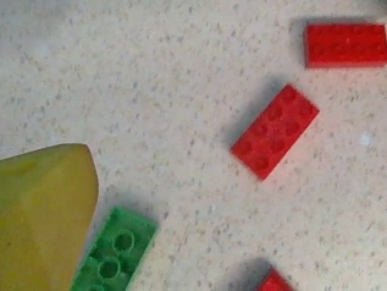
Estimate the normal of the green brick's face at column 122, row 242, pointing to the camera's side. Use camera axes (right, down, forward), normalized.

x=0.01, y=-0.14, z=-0.99

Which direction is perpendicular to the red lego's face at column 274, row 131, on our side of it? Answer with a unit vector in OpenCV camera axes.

x=-0.04, y=-0.09, z=-0.99

